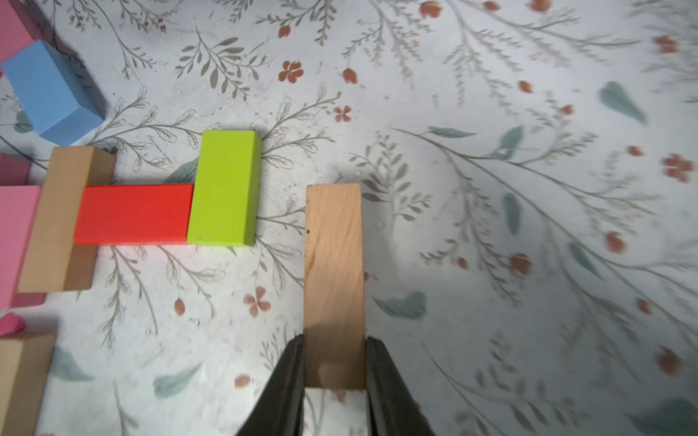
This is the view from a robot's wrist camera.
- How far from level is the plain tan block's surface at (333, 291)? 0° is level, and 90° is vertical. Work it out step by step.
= Normal (right, down, forward): (-0.01, -0.27, -0.96)
Up: (0.01, -0.21, -0.98)
Result: 4 degrees
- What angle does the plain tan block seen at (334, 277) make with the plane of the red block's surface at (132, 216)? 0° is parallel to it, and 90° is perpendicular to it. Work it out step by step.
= Ends: lower (337, 389); upper (331, 184)
Axis, upper to lower (right, down, forward): (0.05, 0.96, -0.28)
Other normal: (0.02, -0.19, -0.98)
Result: 5 degrees
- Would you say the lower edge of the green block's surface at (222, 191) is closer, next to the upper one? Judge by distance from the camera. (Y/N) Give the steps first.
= Normal (right, down, forward): (0.01, -0.20, -0.98)
Result: Y
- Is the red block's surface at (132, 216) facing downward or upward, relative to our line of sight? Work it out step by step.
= Normal (right, down, forward): (0.02, -0.19, -0.98)
Result: Upward
